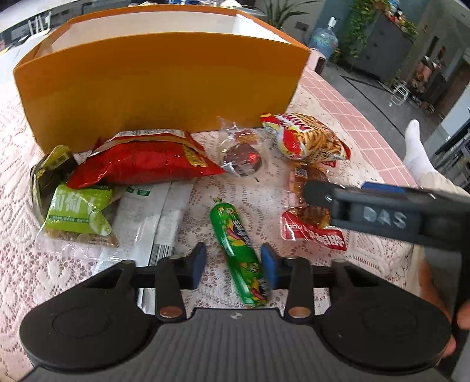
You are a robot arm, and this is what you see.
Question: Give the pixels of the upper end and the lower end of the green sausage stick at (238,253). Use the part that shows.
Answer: (218,200) and (259,307)

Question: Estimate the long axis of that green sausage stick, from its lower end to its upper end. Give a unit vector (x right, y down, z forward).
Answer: (-0.33, -0.81, 0.48)

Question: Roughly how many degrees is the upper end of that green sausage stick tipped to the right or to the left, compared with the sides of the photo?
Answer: to the left by 21 deg

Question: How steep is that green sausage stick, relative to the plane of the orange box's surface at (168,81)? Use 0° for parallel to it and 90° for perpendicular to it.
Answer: 89 deg

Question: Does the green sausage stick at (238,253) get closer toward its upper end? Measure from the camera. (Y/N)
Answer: N

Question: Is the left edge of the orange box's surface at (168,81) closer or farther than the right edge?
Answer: closer

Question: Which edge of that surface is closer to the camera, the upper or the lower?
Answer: the upper edge

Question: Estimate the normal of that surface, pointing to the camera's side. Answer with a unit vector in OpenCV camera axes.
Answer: (0.36, 0.80, -0.47)

